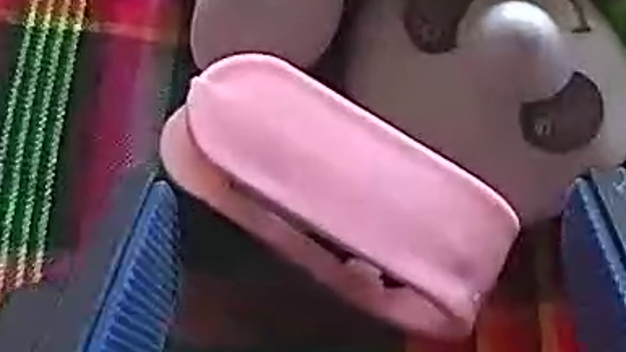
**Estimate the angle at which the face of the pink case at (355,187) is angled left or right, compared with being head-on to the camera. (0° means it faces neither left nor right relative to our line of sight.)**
Right by 13 degrees.

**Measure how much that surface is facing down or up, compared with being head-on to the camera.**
Up by 12 degrees.

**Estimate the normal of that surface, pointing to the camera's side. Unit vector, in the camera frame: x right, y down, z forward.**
[0.19, -0.21, -0.96]

